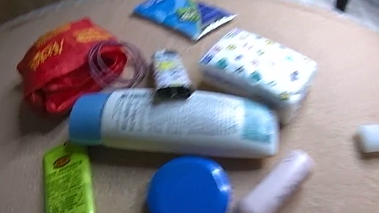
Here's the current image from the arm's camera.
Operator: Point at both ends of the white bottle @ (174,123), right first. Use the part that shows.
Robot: (279,135) and (69,122)
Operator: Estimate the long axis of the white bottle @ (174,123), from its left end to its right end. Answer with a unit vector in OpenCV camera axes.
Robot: (0.99, 0.05, -0.14)
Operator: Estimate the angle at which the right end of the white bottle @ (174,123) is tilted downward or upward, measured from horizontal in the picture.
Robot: 4° down
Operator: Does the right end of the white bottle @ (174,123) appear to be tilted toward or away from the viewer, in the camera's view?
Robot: Toward
